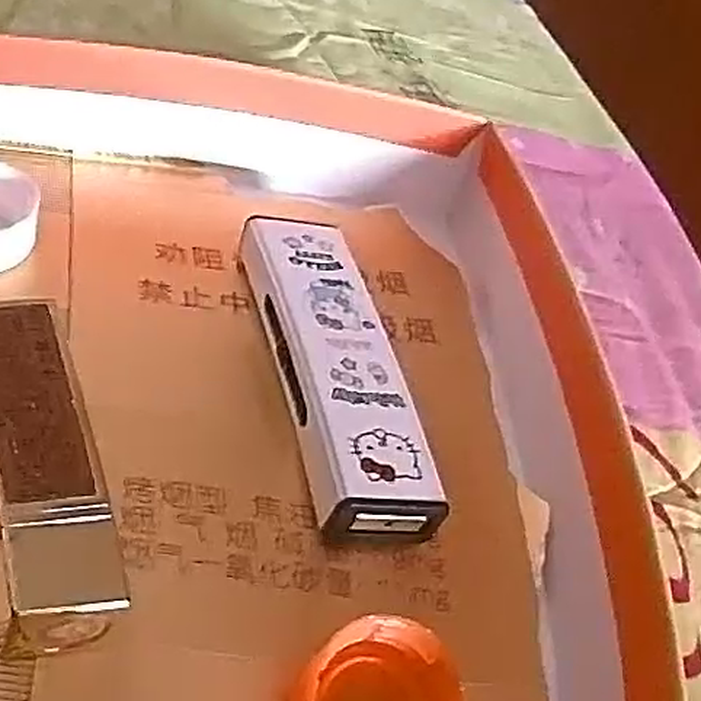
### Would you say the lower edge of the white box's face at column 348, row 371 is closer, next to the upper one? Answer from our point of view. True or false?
true

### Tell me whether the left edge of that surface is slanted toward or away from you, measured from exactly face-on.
toward me

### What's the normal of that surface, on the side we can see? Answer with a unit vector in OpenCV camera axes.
(0.34, -0.70, -0.63)

